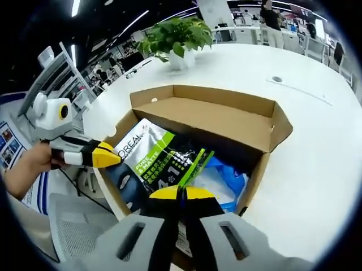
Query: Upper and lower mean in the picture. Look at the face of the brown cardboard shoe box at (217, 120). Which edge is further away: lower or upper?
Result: upper
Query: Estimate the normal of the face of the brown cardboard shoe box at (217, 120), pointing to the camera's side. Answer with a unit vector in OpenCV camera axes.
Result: [-0.03, -0.87, -0.49]
